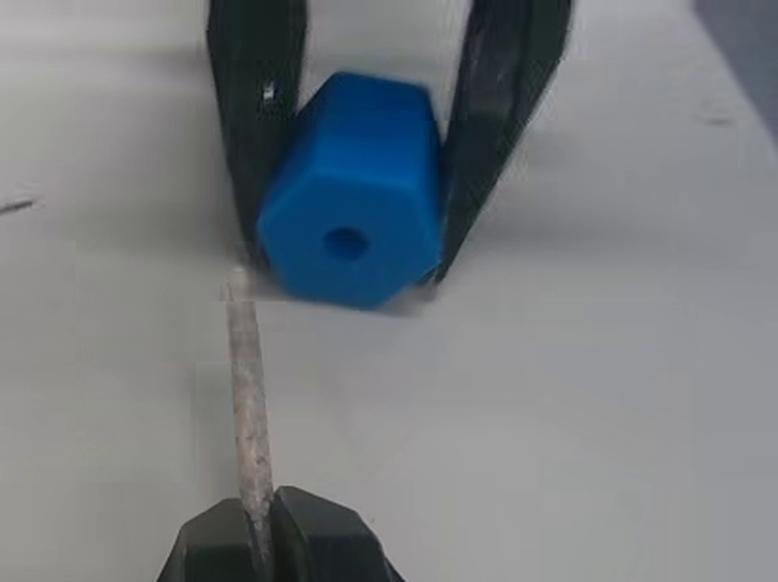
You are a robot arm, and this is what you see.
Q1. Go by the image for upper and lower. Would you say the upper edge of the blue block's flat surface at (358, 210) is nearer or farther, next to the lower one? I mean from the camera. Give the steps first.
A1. Normal (right, down, forward): [-0.08, 0.66, -0.75]
Result: Nearer

